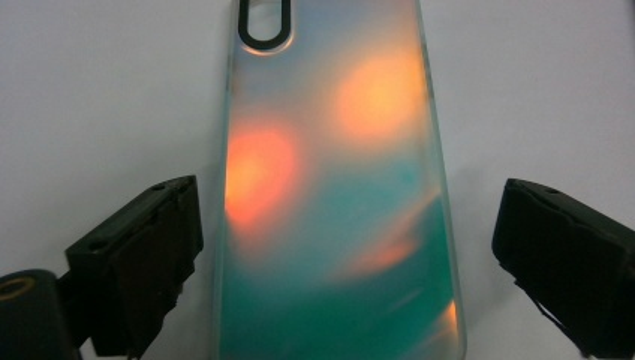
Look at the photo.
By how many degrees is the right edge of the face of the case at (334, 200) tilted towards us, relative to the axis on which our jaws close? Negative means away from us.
-1
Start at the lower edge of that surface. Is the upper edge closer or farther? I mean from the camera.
farther
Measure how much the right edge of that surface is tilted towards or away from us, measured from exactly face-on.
4 deg away
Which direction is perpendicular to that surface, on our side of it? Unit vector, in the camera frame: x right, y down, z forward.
(0.02, -0.26, -0.97)
